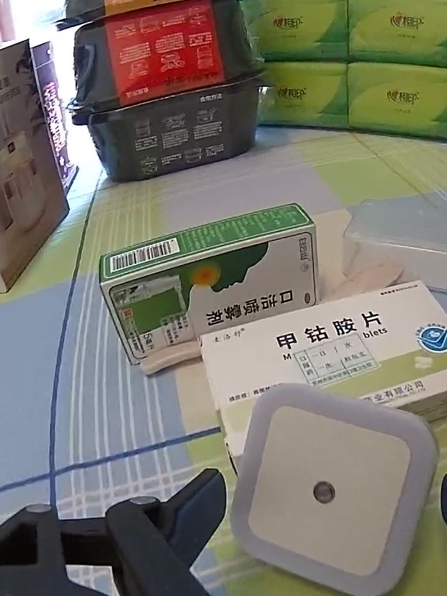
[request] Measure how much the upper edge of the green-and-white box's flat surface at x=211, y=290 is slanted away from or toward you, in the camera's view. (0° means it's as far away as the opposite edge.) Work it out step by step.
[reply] Normal (right, down, forward): (0.21, 0.50, -0.84)
Result: toward me by 30 degrees
